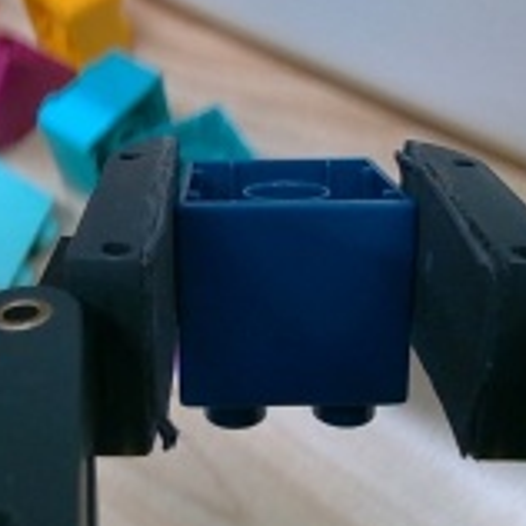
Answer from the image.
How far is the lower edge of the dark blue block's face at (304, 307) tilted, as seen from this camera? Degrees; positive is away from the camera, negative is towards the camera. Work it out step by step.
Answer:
Normal (right, down, forward): x=0.04, y=0.32, z=-0.95
Result: 22
